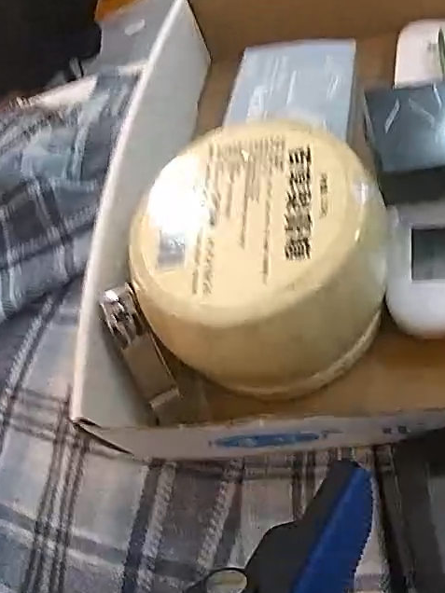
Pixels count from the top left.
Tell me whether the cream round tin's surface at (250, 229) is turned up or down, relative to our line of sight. Up.
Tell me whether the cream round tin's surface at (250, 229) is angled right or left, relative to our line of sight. Left.
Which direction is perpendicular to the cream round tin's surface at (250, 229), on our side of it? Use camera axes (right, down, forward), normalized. [-0.32, -0.47, -0.82]
